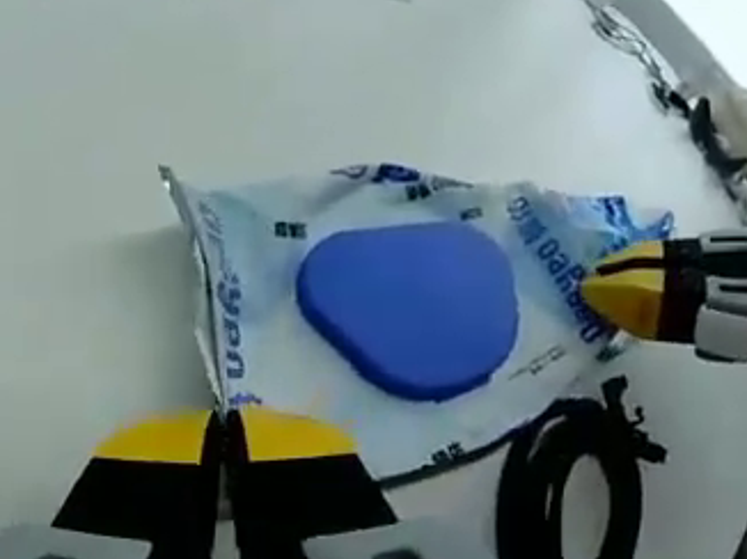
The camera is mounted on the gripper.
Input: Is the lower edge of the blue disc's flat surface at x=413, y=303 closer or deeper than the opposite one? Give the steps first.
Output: Normal (right, down, forward): x=0.48, y=-0.47, z=-0.74
Result: Closer
